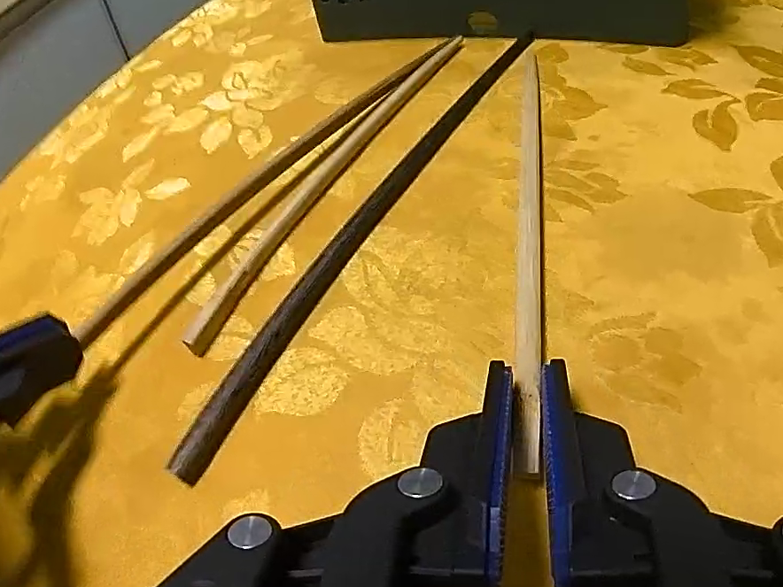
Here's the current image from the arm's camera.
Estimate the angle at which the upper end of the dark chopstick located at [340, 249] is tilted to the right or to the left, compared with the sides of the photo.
right by 39°

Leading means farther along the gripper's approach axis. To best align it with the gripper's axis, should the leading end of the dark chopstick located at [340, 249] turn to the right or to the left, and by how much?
turn it left by 26°

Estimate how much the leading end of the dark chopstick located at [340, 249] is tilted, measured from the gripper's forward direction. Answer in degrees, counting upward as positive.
33

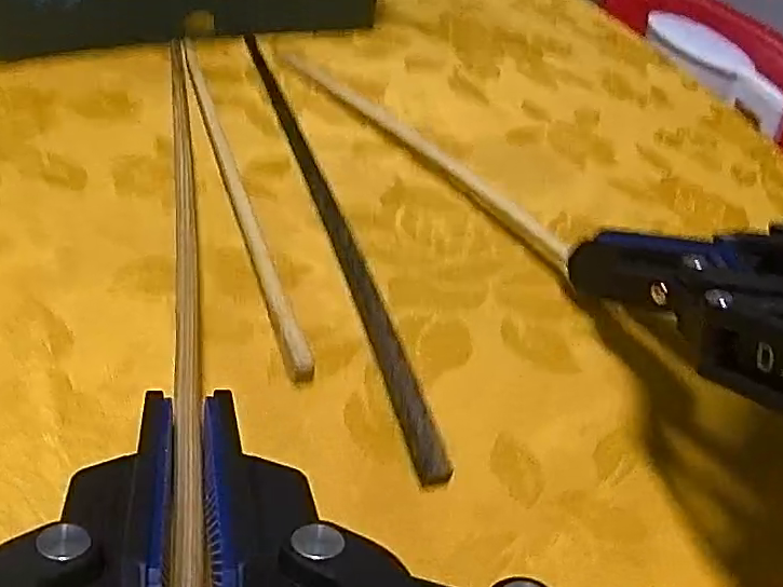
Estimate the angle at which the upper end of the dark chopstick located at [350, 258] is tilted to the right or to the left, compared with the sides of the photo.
left by 23°

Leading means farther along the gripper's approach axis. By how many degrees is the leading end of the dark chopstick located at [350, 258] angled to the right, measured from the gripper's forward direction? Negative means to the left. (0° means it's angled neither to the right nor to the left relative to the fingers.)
-6

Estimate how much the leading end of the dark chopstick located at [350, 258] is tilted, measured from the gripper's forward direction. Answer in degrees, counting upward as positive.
25

